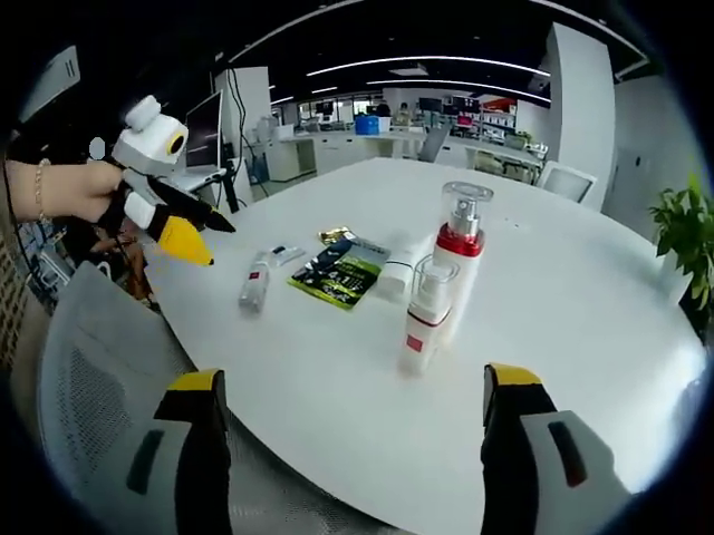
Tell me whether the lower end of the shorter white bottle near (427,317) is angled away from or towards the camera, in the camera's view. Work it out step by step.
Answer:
Ends: lower (410,375); upper (439,257)
Axis, upper to lower (right, down, forward): (0.01, 0.86, 0.51)
Result: away
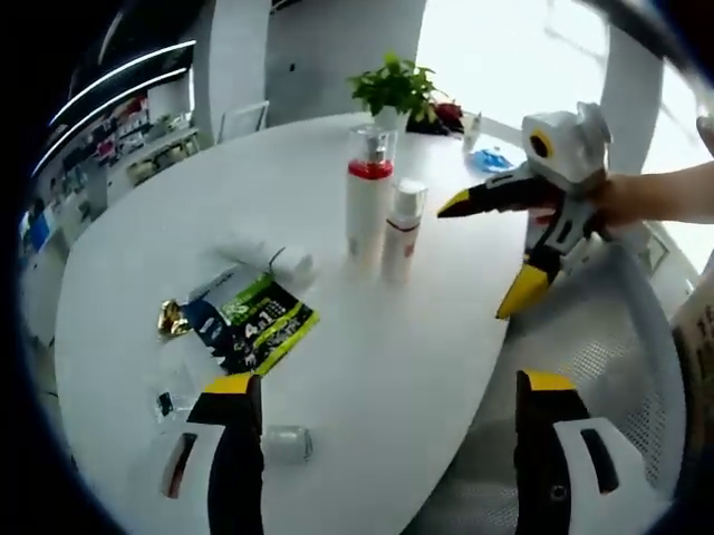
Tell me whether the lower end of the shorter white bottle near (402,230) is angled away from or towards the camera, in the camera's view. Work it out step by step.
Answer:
Ends: lower (391,281); upper (412,179)
Axis, upper to lower (right, down, forward): (-0.06, 0.75, 0.66)
Result: away
